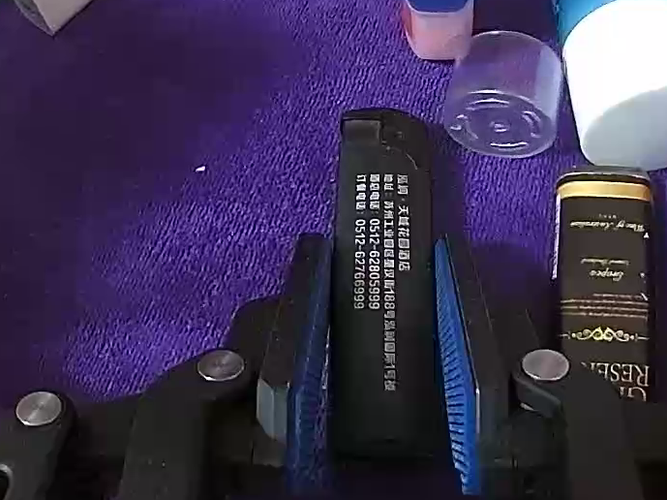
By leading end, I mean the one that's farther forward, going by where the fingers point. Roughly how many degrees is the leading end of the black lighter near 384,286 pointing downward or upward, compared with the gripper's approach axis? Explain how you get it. Ends: upper 385,110; lower 383,461
Axis, lower to upper (right, down, forward): (0.05, -0.92, 0.39)
Fingers: (0.07, -0.49, 0.87)
Result: up by 38 degrees
